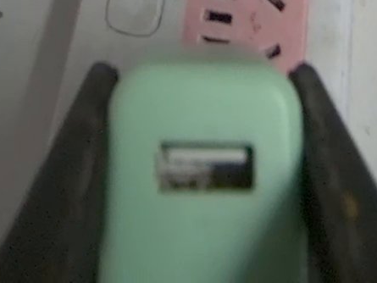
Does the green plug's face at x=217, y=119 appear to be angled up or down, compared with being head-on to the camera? down
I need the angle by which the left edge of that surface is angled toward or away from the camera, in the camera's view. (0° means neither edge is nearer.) 3° toward
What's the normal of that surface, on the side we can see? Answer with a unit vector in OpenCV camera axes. [0.00, 0.23, -0.97]
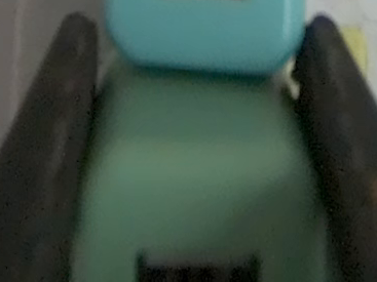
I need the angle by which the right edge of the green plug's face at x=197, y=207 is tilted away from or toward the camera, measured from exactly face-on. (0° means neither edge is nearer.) 5° toward
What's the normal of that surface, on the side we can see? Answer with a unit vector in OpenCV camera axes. [-0.08, 0.40, -0.91]
